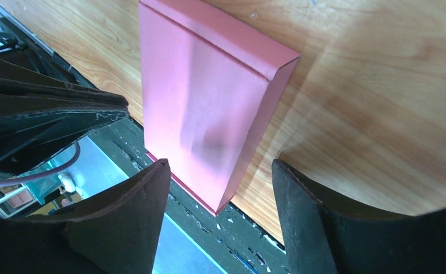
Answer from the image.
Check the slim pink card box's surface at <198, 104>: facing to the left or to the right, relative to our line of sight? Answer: left
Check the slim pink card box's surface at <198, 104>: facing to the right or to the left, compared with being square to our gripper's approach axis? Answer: left
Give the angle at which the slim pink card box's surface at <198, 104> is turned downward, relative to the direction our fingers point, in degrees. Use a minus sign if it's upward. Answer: -13
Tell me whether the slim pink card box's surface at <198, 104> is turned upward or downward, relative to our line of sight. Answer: down
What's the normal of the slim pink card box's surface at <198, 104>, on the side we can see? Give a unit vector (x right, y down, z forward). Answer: (-0.63, 0.48, -0.61)
